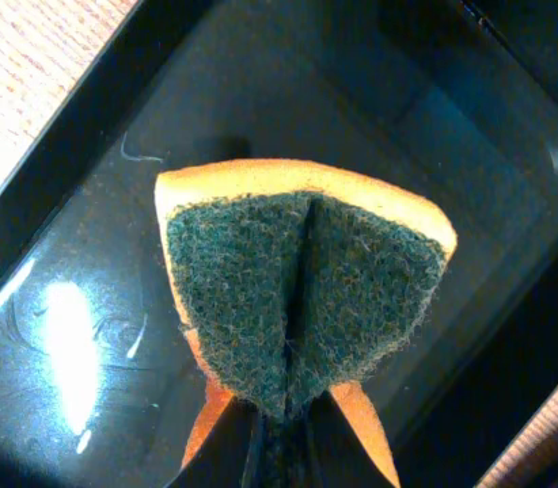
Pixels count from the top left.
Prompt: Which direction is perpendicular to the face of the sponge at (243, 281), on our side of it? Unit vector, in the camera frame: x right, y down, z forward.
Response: (0.05, 0.06, -1.00)

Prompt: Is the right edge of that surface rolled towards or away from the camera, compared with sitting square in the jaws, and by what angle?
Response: 3 degrees away from the camera.

